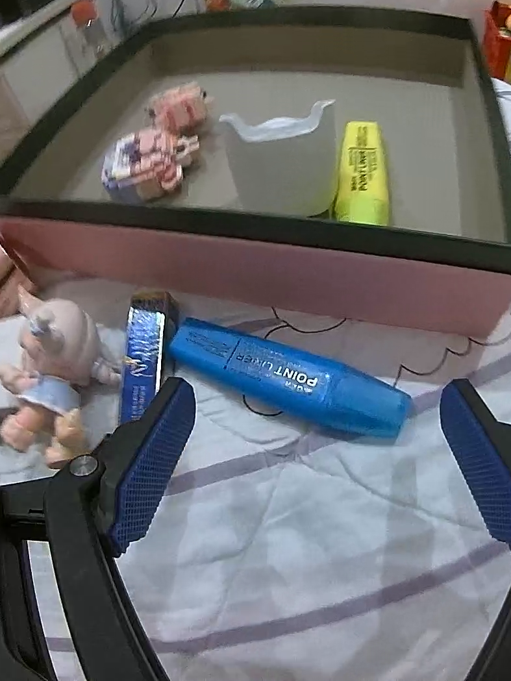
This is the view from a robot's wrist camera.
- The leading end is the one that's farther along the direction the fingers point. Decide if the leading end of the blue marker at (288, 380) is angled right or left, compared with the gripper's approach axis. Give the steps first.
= Ends: left (173, 334); right (405, 419)
Axis, right to left (right, down, forward): x=-0.87, y=-0.31, z=0.39
Fingers: x=0.14, y=-0.39, z=0.91
Result: Left
